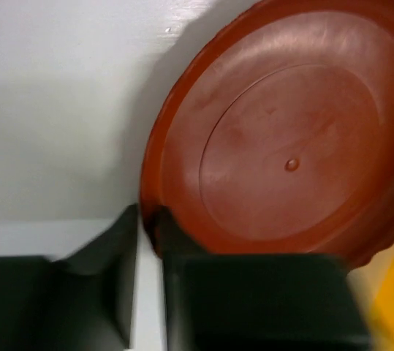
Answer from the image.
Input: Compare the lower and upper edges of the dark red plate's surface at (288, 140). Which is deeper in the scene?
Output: Lower.
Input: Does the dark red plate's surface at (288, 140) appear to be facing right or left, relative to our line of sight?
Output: Right.
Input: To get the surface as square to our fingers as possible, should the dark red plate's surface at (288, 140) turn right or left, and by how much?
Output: Turn it 12° left.
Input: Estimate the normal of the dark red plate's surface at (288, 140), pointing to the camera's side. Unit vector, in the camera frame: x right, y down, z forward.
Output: [0.30, 0.45, -0.84]
